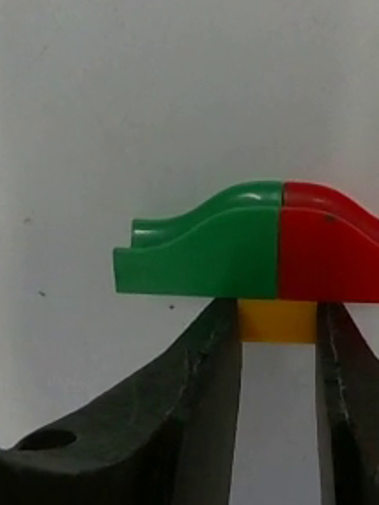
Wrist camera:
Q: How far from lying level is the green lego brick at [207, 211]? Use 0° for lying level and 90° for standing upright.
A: 1 degree
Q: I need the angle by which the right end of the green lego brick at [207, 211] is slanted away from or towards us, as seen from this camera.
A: Towards by 19 degrees
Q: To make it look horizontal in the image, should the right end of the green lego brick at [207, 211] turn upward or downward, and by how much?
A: Turn it down by 23 degrees
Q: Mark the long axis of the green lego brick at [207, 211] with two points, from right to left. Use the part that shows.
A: [281, 180] and [131, 243]
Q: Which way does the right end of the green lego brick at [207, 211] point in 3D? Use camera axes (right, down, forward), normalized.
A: (0.86, -0.35, -0.37)
